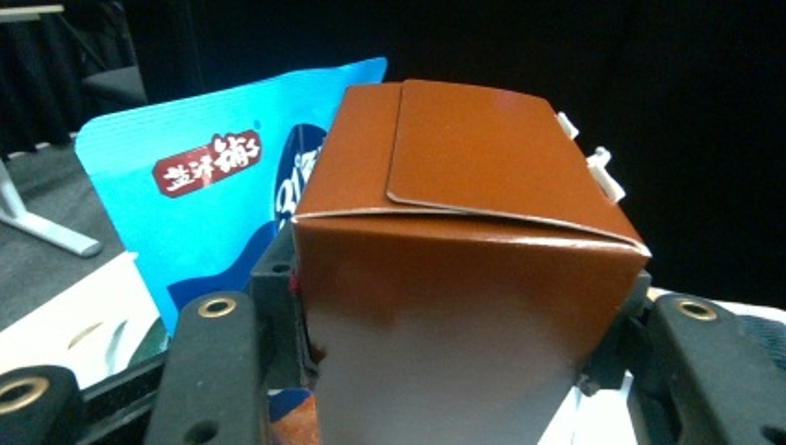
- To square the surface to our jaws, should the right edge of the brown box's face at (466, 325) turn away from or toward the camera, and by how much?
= turn it away from the camera by 2°
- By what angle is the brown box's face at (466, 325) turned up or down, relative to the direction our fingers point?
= down by 17°
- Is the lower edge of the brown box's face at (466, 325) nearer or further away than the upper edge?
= further away
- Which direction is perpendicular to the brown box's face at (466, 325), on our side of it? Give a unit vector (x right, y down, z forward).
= (-0.03, 0.56, -0.83)
